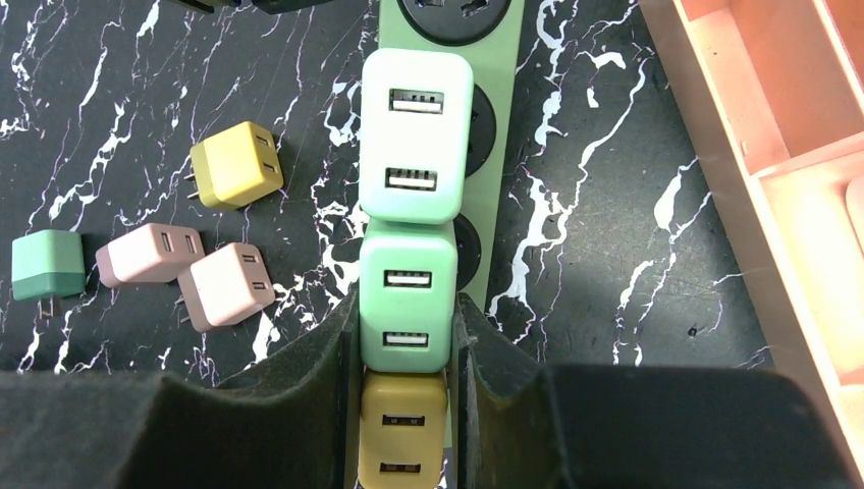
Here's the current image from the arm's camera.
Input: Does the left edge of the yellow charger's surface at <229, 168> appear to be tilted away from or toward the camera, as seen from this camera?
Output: away
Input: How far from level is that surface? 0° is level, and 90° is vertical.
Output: 4 degrees
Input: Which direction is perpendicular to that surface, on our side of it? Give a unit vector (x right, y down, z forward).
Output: (-0.24, -0.07, -0.97)
